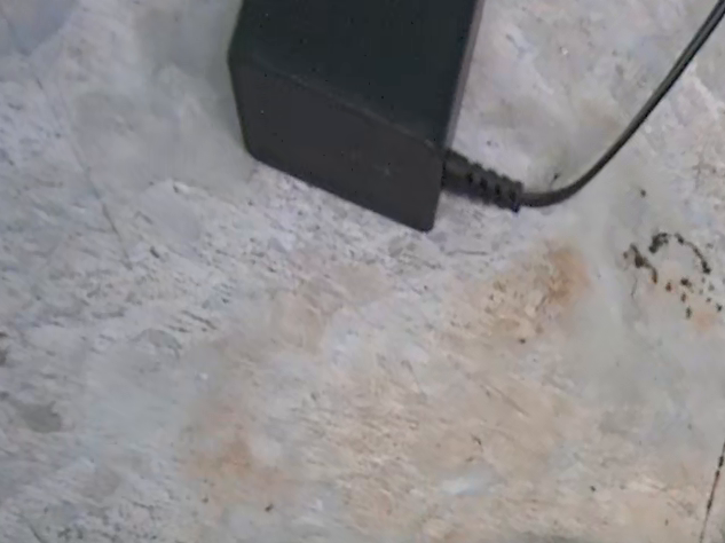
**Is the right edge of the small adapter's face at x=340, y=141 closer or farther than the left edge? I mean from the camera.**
Closer

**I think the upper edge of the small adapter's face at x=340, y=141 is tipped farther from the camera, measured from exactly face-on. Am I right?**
No

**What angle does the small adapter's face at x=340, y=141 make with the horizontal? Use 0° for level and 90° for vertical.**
87°

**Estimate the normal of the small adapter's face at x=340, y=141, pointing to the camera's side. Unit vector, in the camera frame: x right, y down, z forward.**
(-0.27, 0.81, -0.52)

